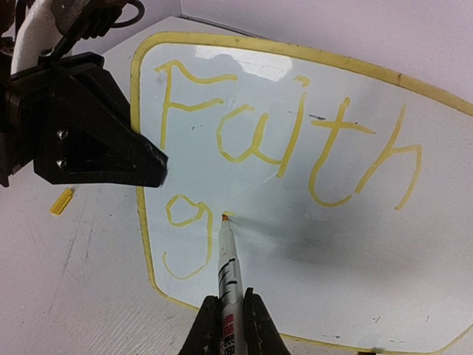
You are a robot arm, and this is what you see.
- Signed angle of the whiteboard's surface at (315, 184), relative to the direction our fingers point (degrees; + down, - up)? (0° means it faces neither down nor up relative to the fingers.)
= 2
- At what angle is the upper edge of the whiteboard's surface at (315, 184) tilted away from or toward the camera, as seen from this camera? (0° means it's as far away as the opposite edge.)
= Toward by 29 degrees.
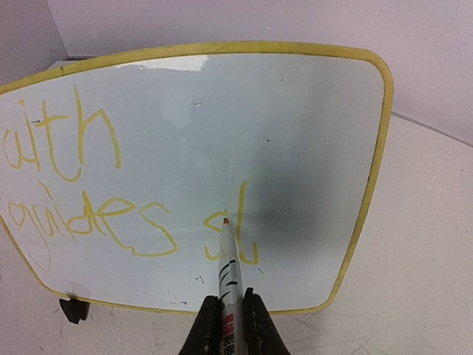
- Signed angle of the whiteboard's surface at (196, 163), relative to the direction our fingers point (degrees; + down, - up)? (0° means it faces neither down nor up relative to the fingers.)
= 2
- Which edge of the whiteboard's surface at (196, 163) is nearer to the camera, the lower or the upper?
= Upper.
